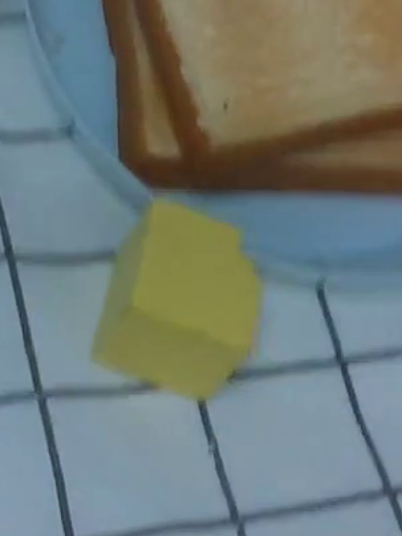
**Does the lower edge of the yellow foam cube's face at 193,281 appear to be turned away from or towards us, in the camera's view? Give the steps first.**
Normal (right, down, forward): (0.36, -0.39, -0.85)
Result: towards us

